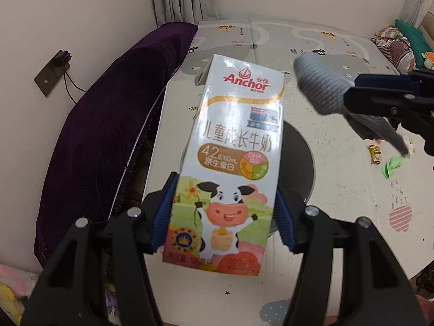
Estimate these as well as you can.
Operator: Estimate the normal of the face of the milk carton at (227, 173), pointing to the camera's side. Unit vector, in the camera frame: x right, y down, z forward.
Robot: x=0.09, y=-0.15, z=-0.98
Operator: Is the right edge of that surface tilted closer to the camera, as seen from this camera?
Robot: No
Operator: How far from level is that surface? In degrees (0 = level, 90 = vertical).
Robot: 20 deg
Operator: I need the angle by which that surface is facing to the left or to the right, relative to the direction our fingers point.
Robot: 8 deg right
